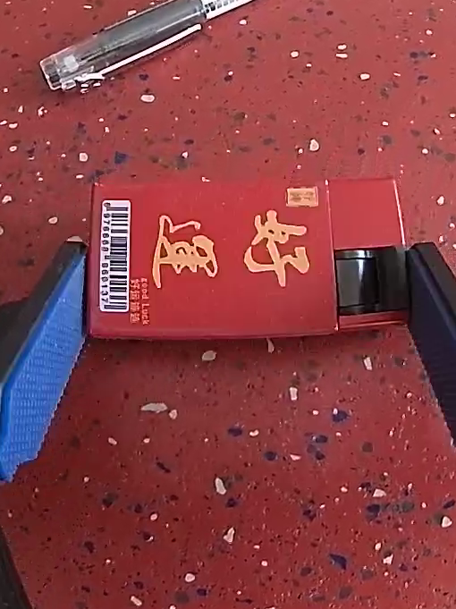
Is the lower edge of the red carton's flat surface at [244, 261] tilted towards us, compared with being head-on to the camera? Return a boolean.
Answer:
true
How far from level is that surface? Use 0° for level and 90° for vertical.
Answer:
11 deg
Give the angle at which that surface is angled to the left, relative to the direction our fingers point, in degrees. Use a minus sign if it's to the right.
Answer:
-1
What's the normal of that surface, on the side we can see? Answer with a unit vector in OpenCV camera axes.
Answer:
x=-0.01, y=-0.10, z=-0.99
